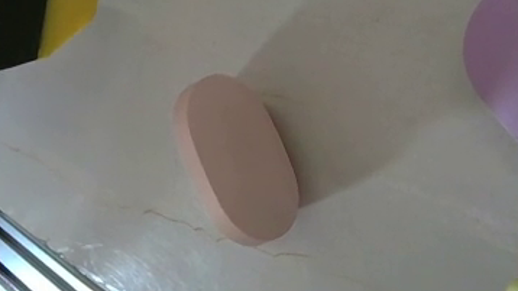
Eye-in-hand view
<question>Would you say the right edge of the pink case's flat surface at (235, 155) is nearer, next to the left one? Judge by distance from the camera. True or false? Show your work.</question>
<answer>Normal (right, down, forward): x=0.61, y=-0.38, z=-0.69
Result: False</answer>
